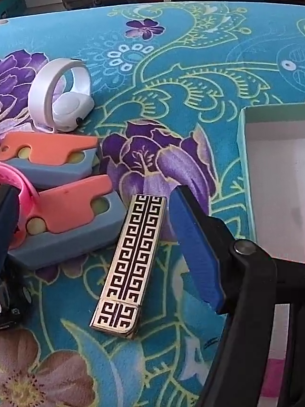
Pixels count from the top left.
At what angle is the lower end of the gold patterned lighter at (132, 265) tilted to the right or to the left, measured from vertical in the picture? Left by 16°.
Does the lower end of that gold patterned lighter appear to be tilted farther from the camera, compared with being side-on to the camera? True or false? False.
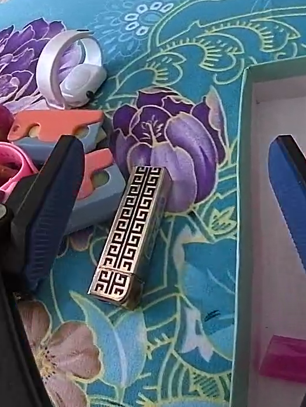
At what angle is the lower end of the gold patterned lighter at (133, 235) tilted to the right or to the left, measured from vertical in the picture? Left by 17°.
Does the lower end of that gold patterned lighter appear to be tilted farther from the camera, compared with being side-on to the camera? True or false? False.
